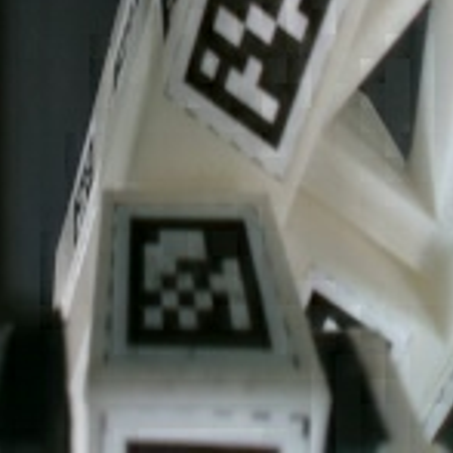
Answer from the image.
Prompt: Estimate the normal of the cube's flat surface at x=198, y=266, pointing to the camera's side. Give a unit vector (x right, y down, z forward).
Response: x=0.07, y=-0.86, z=-0.50

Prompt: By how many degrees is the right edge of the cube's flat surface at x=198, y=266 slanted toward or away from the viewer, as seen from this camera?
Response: away from the viewer by 5 degrees

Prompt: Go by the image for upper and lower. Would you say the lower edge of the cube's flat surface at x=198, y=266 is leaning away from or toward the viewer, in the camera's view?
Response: toward the viewer

